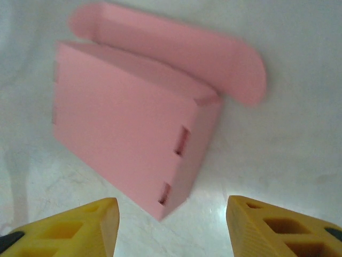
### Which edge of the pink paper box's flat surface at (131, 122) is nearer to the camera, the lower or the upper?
The upper edge

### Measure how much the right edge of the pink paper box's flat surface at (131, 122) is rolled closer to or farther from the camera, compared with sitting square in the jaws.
32 degrees closer to the camera

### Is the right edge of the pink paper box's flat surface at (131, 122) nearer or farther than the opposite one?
Nearer

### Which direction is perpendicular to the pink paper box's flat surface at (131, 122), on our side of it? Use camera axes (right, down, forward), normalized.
(-0.53, 0.19, -0.82)

